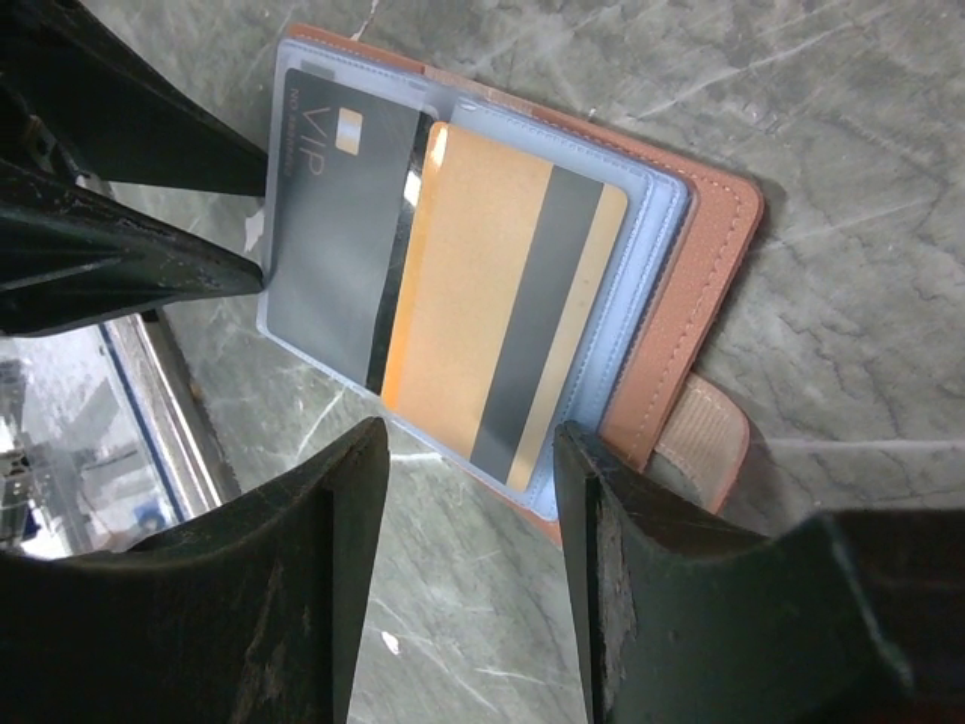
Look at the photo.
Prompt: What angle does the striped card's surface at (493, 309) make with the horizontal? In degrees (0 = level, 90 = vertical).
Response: 5 degrees

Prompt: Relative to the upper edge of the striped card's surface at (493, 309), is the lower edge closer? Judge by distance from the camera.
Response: no

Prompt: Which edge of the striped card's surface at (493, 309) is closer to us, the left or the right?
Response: right

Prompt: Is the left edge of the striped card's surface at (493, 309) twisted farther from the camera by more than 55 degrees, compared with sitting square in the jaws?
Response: no

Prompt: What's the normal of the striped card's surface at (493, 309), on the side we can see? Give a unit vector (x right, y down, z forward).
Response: x=-0.61, y=0.24, z=-0.76

